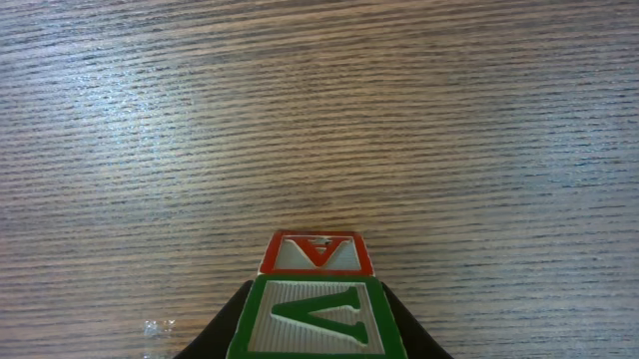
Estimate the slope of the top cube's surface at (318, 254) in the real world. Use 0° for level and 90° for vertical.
89 degrees
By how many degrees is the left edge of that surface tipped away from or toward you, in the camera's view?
3 degrees toward
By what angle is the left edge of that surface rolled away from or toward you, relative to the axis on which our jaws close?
1 degree toward
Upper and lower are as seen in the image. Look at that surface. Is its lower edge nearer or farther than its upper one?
Nearer
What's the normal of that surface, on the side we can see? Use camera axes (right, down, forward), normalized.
x=0.02, y=-0.98, z=-0.19
